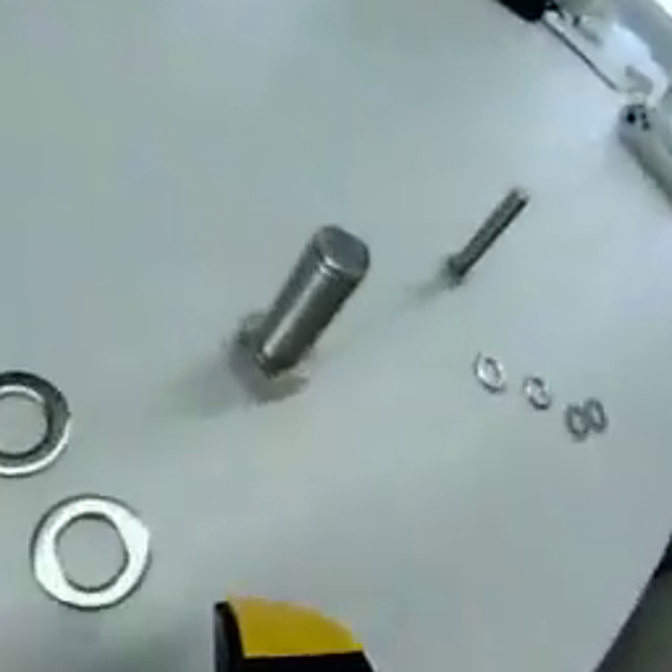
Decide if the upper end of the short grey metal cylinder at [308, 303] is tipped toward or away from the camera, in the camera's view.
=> Toward.
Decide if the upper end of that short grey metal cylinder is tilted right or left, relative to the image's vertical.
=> Right.
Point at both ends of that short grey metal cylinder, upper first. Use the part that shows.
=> [354, 235] and [259, 369]
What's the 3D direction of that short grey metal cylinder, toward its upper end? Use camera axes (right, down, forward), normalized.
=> (0.48, -0.56, -0.67)
